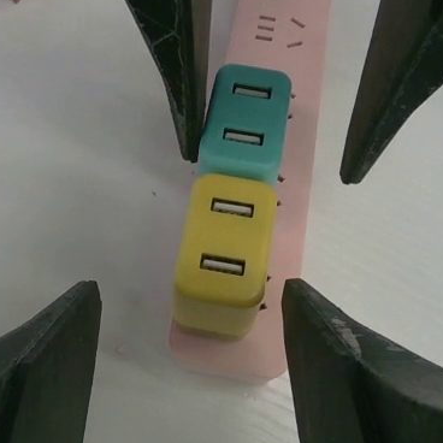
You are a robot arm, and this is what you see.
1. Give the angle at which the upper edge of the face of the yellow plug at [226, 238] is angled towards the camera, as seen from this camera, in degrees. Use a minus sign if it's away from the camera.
-23
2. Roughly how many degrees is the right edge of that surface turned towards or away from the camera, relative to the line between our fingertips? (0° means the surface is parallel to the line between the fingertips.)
Away by 2°.
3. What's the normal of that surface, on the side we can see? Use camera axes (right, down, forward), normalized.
x=0.07, y=-0.43, z=-0.90
